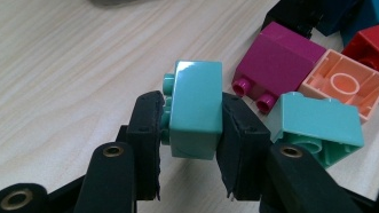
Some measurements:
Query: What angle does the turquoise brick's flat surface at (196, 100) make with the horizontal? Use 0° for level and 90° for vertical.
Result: 2 degrees.
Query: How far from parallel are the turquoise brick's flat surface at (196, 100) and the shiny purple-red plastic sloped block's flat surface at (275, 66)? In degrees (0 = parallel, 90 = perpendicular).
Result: 41 degrees.
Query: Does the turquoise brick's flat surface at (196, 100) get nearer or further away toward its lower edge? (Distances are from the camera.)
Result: Nearer.
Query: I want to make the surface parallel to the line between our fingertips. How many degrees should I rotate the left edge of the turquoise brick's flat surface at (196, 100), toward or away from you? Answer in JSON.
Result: {"turn": "toward", "degrees": 3}
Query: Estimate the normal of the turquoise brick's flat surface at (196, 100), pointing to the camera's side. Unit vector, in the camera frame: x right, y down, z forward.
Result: [0.02, -0.49, -0.87]
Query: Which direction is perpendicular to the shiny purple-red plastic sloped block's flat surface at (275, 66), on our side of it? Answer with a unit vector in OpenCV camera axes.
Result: [-0.42, 0.06, -0.91]
